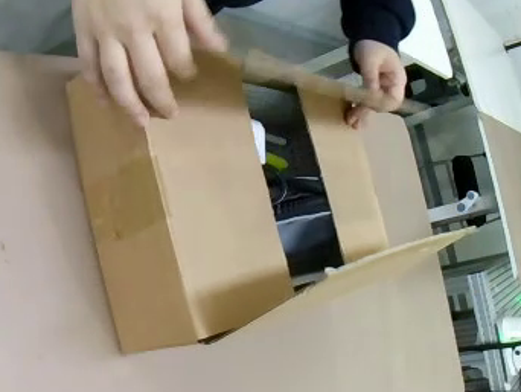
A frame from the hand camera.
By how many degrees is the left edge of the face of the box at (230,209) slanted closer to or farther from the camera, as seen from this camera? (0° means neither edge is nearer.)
Closer to the camera by 48 deg
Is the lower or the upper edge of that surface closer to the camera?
The lower edge
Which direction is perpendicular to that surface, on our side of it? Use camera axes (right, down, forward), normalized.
[0.75, -0.26, -0.61]
